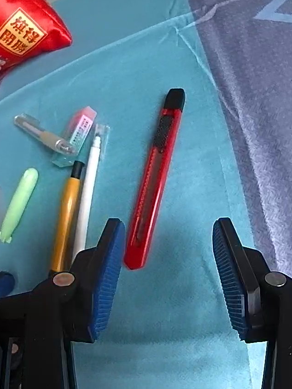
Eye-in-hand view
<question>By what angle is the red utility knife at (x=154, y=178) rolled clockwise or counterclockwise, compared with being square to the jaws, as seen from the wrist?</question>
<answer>CW by 16 degrees</answer>
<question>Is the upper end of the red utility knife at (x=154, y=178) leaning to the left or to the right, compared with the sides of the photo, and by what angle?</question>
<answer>right by 14 degrees</answer>
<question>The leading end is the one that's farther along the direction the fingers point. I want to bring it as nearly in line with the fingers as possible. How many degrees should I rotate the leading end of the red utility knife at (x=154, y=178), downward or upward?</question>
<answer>turn it down by 58 degrees</answer>
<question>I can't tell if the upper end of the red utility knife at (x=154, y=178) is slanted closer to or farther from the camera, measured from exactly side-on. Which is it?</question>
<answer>farther</answer>
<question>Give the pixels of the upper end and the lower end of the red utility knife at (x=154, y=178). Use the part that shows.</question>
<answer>(x=177, y=87) and (x=130, y=269)</answer>
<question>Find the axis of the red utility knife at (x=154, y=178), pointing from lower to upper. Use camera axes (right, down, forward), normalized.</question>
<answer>[0.25, -0.96, 0.13]</answer>
